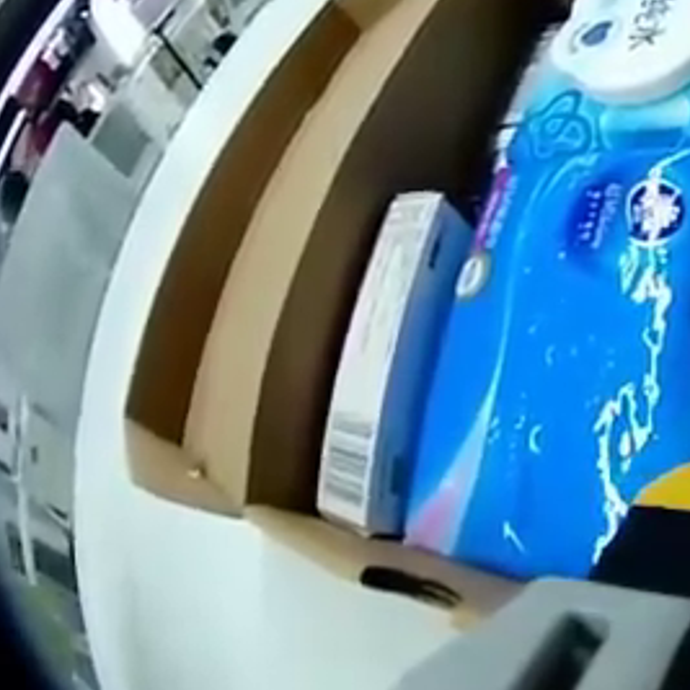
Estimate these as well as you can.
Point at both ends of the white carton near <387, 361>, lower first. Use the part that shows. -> <356, 531> and <441, 196>
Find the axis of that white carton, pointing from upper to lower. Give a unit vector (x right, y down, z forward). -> x=-0.33, y=0.92, z=-0.20
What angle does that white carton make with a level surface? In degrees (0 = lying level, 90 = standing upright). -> 1°.
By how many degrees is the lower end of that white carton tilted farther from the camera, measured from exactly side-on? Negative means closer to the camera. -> -13
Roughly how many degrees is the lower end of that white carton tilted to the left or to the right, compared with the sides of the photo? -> To the left by 14°.
